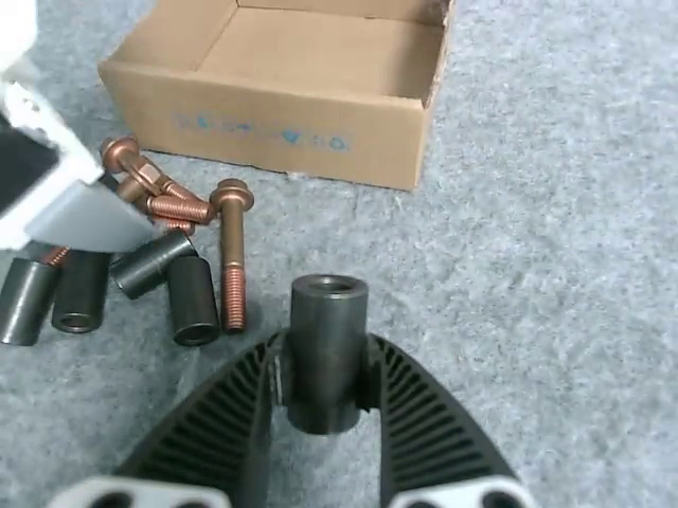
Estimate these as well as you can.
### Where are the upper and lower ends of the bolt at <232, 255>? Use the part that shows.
<230, 179> and <235, 331>

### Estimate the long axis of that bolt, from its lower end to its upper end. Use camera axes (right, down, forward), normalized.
[-0.14, -0.86, 0.49]

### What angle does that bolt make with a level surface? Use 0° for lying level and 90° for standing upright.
5°

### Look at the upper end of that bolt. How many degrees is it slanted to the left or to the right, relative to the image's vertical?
2° left

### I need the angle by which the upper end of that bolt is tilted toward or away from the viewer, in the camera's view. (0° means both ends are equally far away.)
31° away

